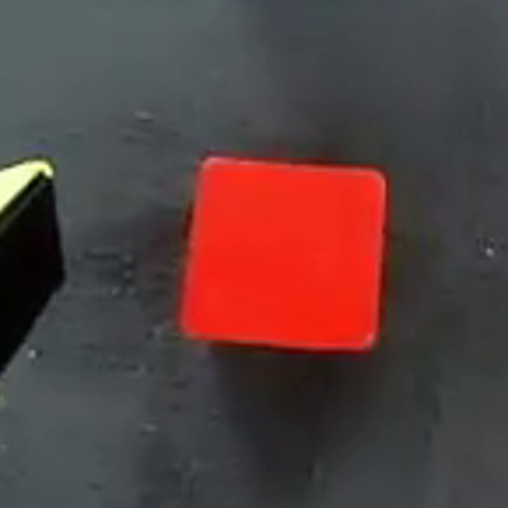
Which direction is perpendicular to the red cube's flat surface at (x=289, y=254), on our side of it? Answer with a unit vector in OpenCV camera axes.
(-0.06, -0.13, -0.99)
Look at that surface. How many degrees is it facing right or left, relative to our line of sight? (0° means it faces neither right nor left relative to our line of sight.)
1 degree left
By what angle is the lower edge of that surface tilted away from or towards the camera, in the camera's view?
7 degrees towards the camera
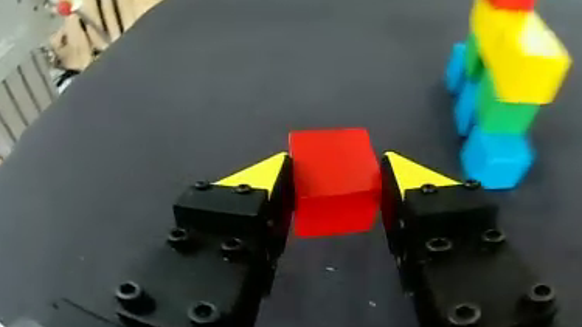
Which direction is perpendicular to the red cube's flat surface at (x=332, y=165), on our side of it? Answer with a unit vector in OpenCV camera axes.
(-0.09, -0.67, -0.73)
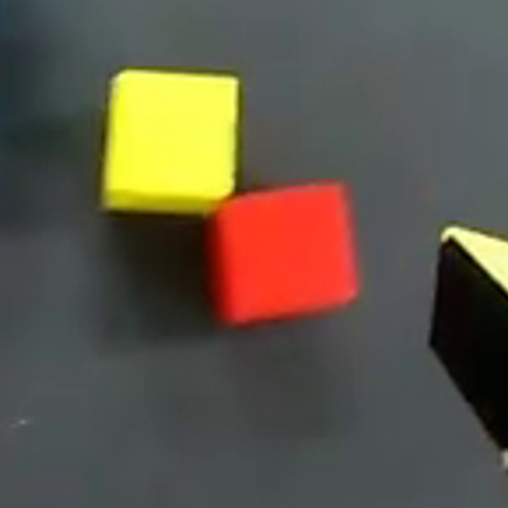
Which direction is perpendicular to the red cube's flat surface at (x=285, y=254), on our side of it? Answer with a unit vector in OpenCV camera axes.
(0.17, -0.12, -0.98)
